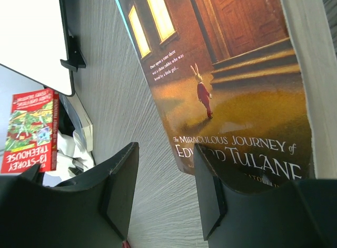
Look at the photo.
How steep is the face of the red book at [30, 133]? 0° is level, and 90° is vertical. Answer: 62°
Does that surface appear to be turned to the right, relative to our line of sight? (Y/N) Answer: N
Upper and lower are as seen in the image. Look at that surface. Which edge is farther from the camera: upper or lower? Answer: upper
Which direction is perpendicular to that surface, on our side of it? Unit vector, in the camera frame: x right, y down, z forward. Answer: [-0.16, -0.21, -0.97]
